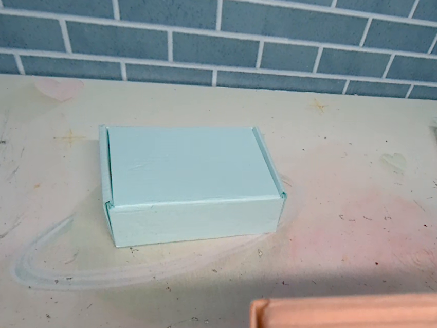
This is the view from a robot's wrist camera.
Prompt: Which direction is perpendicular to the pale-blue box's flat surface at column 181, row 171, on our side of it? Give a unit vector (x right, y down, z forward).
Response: x=0.10, y=-0.79, z=-0.60

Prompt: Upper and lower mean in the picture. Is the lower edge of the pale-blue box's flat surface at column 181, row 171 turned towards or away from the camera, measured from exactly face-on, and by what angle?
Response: Towards the camera by 52°.

